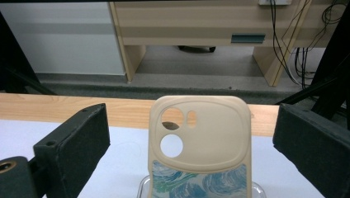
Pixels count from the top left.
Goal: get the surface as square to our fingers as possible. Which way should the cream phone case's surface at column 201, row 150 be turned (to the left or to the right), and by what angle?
Turn it right by 7°.

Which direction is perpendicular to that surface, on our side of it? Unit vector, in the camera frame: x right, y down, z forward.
(-0.10, -0.13, -0.99)

